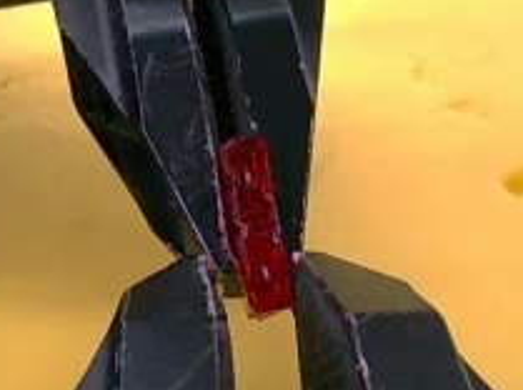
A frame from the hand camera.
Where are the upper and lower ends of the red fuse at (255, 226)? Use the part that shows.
(237, 138) and (273, 314)
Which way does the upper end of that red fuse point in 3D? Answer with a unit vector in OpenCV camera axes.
x=-0.20, y=-0.94, z=0.29
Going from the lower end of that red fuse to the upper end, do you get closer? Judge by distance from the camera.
No.
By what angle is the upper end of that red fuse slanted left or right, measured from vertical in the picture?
12° left.
